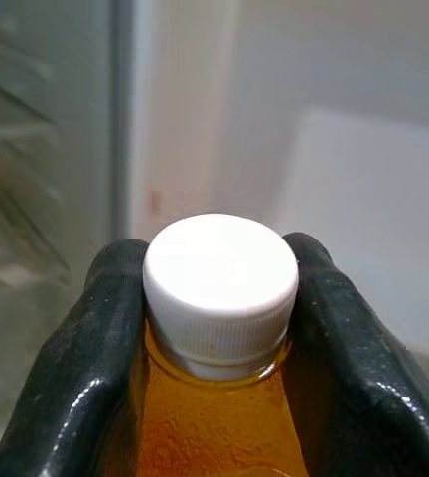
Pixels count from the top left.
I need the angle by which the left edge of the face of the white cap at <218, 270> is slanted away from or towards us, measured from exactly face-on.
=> 6° towards
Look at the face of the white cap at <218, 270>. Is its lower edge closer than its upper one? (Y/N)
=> Y
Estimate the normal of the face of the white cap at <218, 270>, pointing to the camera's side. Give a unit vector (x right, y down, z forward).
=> (0.06, -0.78, -0.63)
